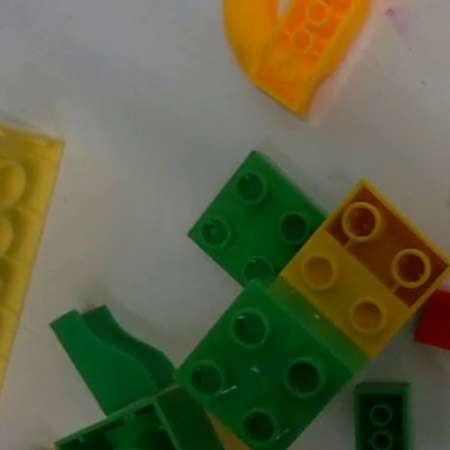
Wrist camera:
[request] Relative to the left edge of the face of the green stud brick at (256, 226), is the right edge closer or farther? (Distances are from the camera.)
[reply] Closer.
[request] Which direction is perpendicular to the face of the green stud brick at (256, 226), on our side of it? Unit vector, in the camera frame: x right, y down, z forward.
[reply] [-0.44, -0.04, -0.90]
